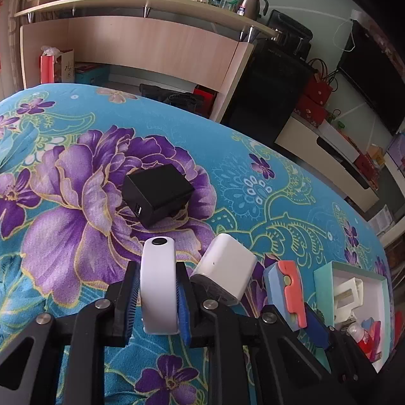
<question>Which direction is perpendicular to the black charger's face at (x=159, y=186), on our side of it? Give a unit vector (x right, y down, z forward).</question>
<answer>(0.48, -0.58, -0.66)</answer>
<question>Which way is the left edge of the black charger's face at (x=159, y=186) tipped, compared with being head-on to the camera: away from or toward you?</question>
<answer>Toward me</answer>
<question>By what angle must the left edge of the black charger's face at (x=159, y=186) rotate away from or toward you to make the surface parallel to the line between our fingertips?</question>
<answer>Turn it 16° away from me</answer>
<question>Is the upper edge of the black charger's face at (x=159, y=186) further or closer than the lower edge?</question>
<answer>Further</answer>
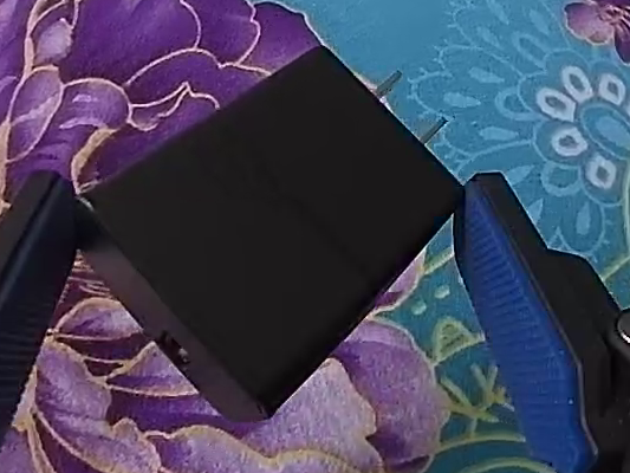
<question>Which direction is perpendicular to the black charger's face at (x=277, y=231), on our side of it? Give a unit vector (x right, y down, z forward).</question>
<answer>(0.31, -0.33, -0.89)</answer>
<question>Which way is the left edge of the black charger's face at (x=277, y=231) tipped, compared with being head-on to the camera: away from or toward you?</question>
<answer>Toward me</answer>
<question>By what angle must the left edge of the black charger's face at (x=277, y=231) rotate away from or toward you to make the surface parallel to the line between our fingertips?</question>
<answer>Turn it 13° away from me</answer>
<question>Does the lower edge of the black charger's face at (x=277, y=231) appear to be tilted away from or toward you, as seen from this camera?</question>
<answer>Toward me</answer>
